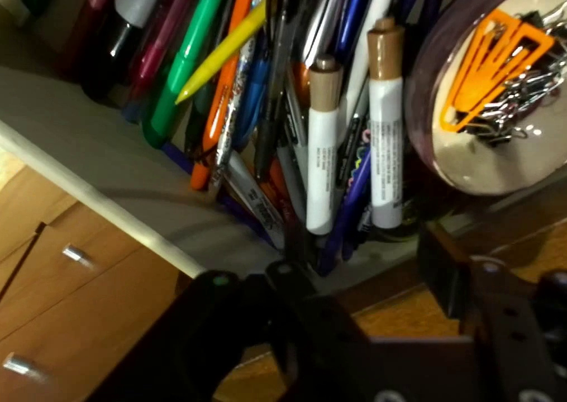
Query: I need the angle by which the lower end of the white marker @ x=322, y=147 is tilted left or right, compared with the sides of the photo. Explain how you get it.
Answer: Ends: lower x=317, y=234; upper x=326, y=55
Result: left by 3°
